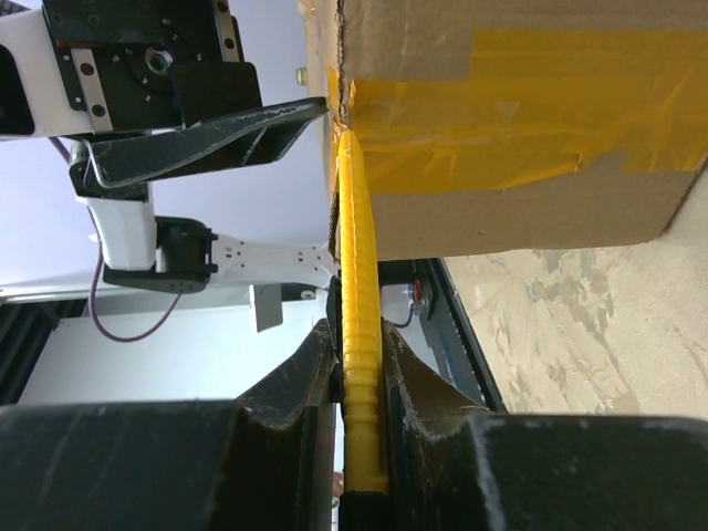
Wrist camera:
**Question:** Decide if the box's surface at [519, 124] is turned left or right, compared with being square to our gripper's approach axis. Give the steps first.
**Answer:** Normal (right, down, forward): [0.14, 0.64, -0.76]
Fingers: [0.01, -0.76, 0.65]
Result: Right

